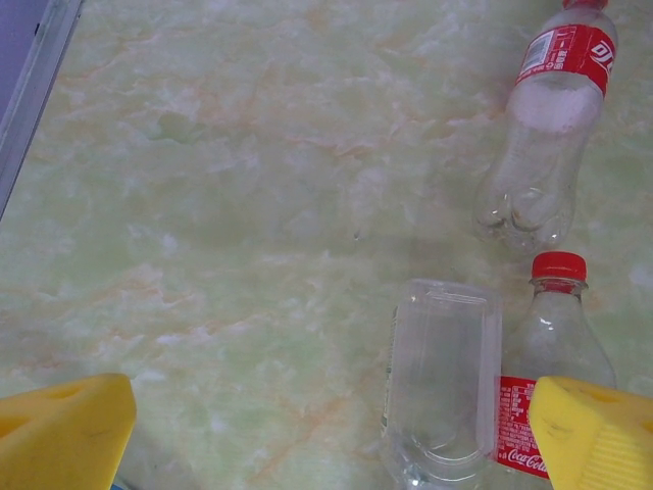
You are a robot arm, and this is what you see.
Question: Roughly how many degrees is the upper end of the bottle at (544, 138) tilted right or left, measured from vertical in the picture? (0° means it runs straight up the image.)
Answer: 18 degrees right

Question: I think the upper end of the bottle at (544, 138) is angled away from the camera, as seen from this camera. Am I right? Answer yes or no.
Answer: yes

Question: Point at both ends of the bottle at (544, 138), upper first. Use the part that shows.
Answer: (588, 0) and (509, 250)

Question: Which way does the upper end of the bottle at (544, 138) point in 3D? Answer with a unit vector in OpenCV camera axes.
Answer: x=0.39, y=-0.89, z=0.22

